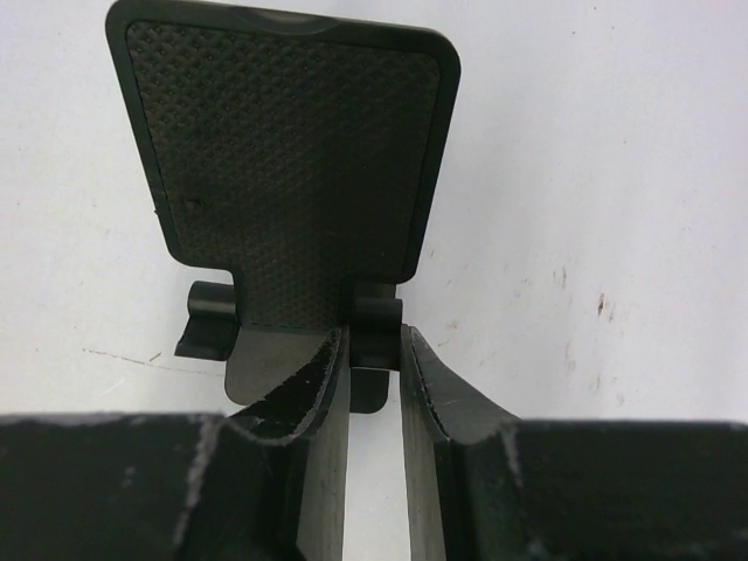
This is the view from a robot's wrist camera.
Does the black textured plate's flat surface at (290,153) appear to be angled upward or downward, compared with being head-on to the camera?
downward
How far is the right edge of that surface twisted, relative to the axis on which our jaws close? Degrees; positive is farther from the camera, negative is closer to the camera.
-1
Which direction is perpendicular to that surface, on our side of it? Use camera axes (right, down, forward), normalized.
(-0.02, 0.68, -0.73)
